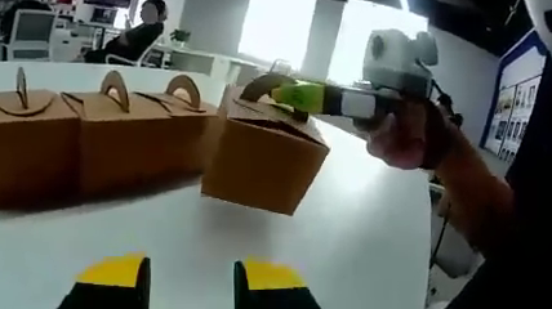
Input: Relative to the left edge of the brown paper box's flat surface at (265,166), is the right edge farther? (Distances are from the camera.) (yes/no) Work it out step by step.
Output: Normal (right, down, forward): x=0.22, y=0.40, z=-0.89
Result: yes
